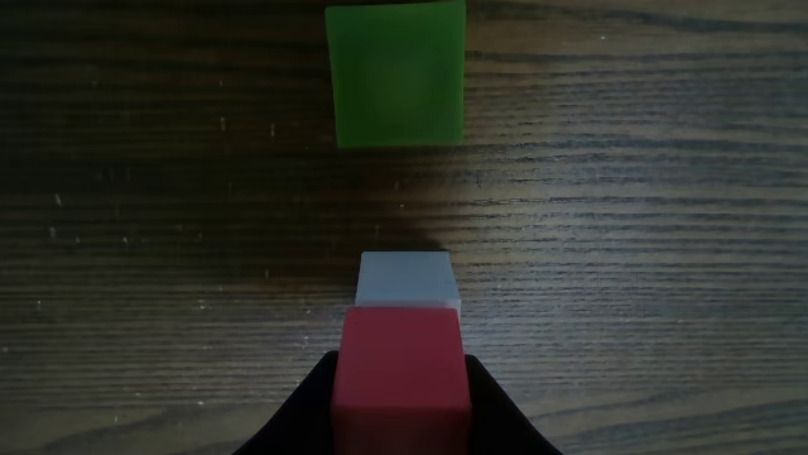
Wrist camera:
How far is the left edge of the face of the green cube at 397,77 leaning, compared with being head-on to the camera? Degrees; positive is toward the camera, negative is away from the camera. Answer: 0
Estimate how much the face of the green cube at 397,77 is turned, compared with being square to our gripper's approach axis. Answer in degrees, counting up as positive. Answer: 5
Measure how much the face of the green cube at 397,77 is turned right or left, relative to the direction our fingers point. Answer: 4 degrees right
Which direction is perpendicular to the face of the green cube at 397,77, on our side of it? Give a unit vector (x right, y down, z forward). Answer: x=0.02, y=0.37, z=-0.93
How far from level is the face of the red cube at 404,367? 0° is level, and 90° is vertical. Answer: 80 degrees
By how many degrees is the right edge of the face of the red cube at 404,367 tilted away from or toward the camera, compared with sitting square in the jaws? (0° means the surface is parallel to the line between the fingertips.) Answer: 1 degree away
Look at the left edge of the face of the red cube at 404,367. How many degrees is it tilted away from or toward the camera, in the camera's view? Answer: 1 degree toward
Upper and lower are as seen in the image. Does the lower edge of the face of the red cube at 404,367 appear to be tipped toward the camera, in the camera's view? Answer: yep
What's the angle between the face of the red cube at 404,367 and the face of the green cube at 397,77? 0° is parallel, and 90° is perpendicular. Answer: 79 degrees
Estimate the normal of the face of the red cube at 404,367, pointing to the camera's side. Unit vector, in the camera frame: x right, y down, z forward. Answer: x=0.00, y=-0.84, z=-0.55
